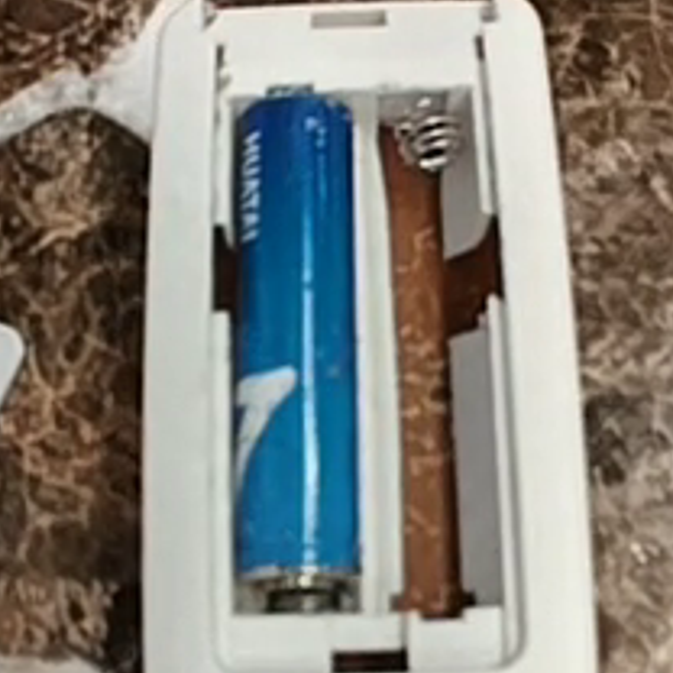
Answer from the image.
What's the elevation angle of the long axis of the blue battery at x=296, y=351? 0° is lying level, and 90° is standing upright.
2°

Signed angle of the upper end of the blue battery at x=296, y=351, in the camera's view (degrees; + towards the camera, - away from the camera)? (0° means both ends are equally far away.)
-17

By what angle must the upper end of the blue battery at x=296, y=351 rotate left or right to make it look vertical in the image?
turn it right by 2°

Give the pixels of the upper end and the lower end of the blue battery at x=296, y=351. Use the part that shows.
x=290, y=95 and x=304, y=607

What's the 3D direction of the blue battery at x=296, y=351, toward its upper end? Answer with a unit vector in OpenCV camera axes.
[-0.04, -0.96, 0.28]

